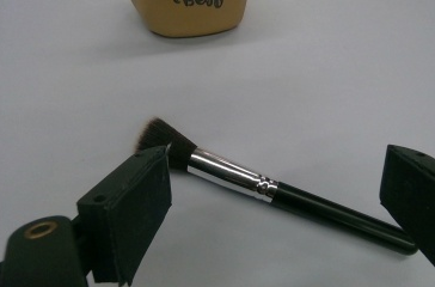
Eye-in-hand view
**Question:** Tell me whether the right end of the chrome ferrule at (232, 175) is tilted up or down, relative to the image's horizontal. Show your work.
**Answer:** Ends: right (275, 193); left (190, 158)
Result: Down

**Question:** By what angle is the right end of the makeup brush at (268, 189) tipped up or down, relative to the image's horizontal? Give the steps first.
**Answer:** Ends: right (417, 248); left (139, 138)
Result: Down by 22°

